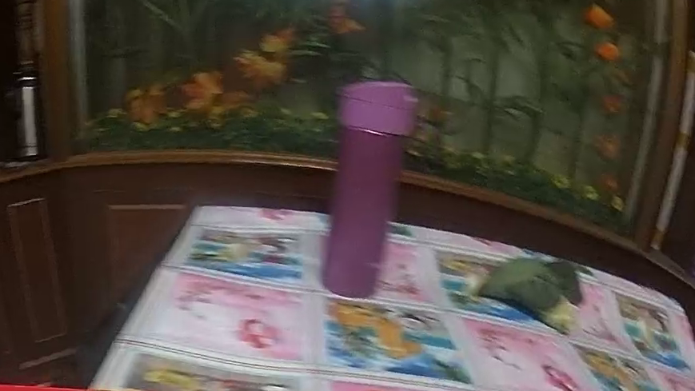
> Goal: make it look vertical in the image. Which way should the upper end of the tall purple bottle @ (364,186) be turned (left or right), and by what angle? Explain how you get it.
Ends: upper (380,78); lower (344,296)
Result: turn it left by 9 degrees
